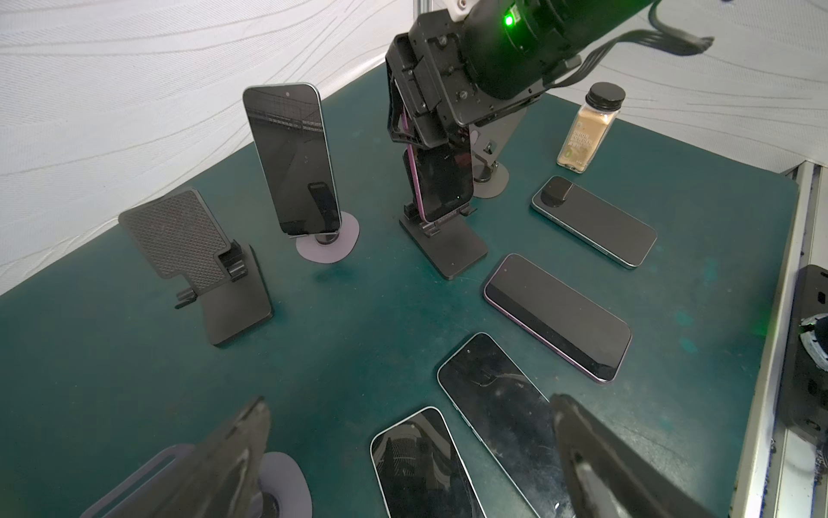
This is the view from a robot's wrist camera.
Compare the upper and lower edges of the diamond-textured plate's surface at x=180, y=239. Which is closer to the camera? upper
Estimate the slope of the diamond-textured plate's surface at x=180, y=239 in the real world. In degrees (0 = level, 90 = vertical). 57 degrees
